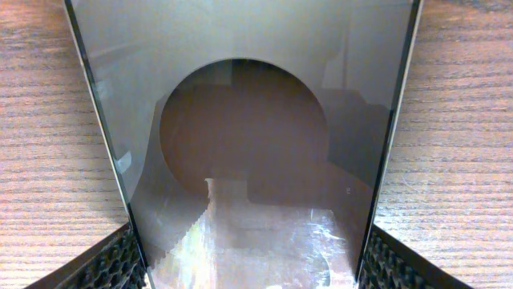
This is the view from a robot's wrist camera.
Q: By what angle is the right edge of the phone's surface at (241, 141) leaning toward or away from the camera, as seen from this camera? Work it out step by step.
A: Normal (right, down, forward): x=-0.02, y=0.38, z=-0.93
Result: 4° toward
